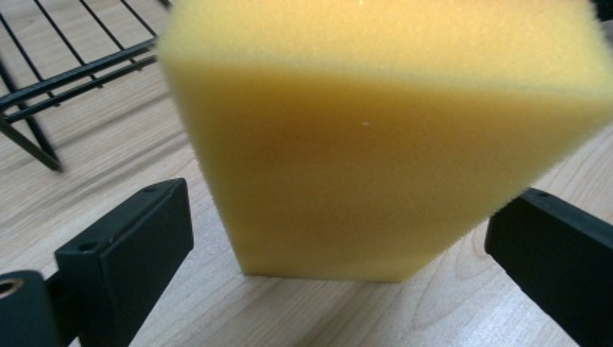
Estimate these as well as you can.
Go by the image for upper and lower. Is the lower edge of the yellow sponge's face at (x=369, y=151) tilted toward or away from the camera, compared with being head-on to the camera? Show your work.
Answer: Normal (right, down, forward): [-0.04, 0.84, -0.55]
Result: Away from the camera.
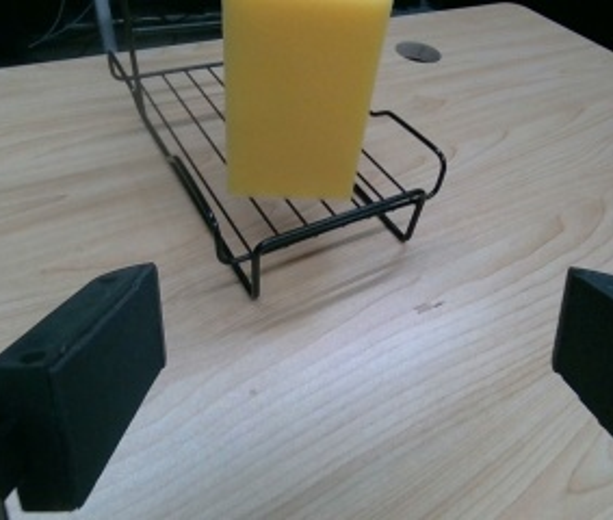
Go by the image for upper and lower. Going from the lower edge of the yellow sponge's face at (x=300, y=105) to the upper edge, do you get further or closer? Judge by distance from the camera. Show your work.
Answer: Normal (right, down, forward): [0.09, 0.73, -0.67]
Result: Closer.
